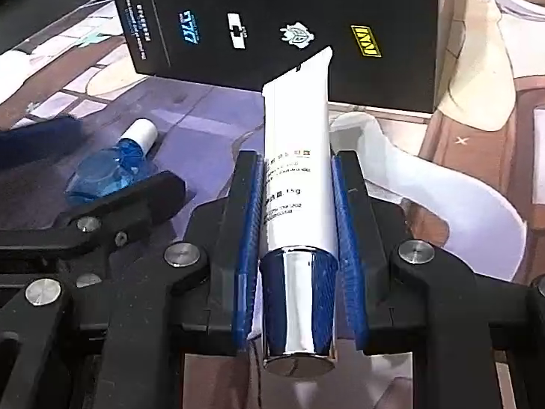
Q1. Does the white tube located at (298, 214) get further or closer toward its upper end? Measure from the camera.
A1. further

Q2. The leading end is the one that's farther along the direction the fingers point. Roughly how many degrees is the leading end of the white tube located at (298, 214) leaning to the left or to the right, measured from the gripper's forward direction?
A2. to the left by 1 degree

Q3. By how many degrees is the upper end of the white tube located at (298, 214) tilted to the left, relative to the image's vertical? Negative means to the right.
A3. 1

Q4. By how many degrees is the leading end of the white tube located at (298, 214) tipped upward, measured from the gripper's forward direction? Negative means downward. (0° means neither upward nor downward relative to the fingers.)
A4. 17

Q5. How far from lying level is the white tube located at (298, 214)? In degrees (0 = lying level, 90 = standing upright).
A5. 3 degrees

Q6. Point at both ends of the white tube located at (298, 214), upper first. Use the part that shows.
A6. (295, 49) and (302, 377)

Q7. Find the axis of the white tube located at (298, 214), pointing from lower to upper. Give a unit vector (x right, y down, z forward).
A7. x=0.03, y=-0.78, z=0.63

